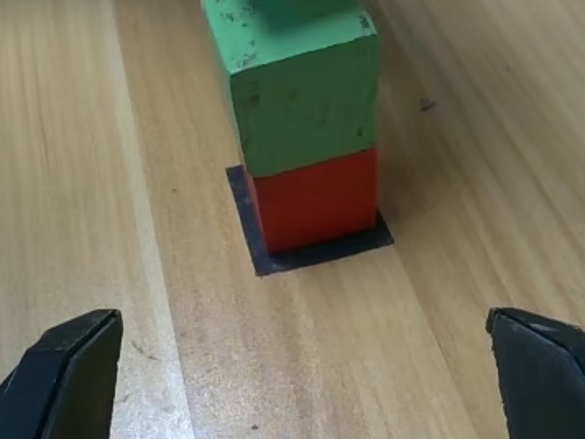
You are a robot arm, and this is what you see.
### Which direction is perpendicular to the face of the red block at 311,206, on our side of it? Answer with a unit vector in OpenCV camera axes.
x=0.24, y=0.69, z=-0.68

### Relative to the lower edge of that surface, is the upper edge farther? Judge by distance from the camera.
No

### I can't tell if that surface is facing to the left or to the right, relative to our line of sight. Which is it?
Right

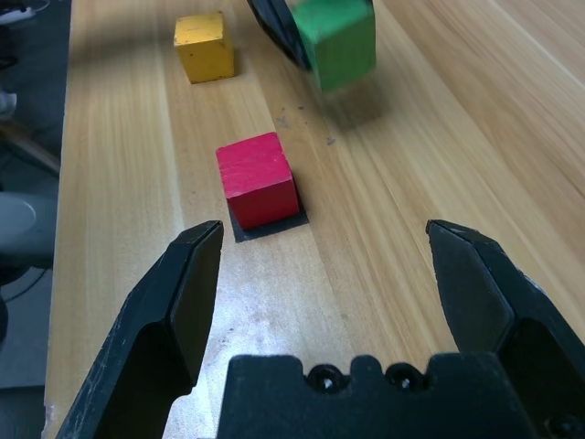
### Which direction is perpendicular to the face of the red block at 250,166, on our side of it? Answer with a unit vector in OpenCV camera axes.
x=-0.11, y=-0.48, z=-0.87

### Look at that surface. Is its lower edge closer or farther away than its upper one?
Closer

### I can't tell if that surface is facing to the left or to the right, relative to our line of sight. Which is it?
Left

